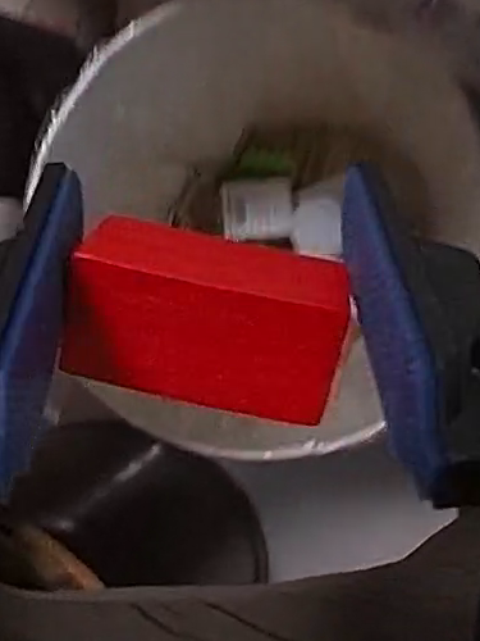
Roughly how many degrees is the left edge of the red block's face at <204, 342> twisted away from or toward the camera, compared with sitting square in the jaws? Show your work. Normal (right, down, forward): [-0.06, 0.50, -0.86]
Line between the fingertips: [1.00, -0.01, 0.04]
Result: Away by 6 deg.
